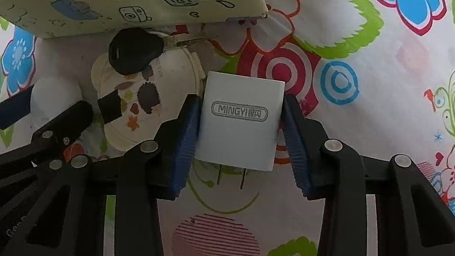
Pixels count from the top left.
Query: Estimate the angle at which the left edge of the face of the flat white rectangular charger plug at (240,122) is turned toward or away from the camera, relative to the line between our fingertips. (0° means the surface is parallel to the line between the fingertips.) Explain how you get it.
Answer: Normal (right, down, forward): [-0.15, 0.14, -0.98]
Line between the fingertips: [1.00, 0.01, -0.05]
Result: 6° away
